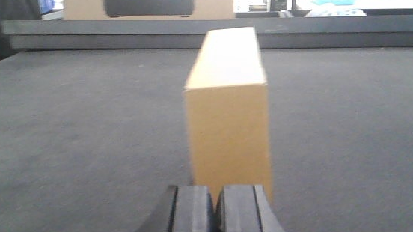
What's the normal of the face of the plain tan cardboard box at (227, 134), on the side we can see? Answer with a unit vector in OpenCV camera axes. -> (0.02, 0.34, -0.94)
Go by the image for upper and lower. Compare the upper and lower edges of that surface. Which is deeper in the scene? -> Lower.
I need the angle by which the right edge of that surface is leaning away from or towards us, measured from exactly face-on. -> Away by 5 deg.
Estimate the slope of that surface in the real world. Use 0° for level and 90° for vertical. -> 87 deg.
